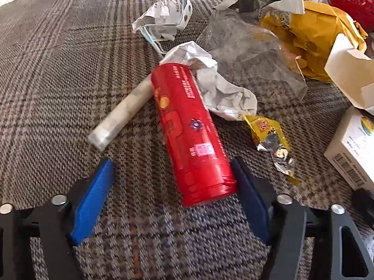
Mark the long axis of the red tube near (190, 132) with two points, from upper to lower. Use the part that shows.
(165, 63) and (214, 200)
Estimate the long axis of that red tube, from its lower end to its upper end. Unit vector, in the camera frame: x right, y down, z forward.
(-0.31, -0.88, 0.35)
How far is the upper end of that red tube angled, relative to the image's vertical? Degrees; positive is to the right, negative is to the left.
-20
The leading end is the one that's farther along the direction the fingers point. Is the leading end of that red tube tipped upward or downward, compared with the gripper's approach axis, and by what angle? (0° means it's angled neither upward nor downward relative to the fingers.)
43° up
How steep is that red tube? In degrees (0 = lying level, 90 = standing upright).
3°
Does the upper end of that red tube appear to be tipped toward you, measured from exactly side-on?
nope
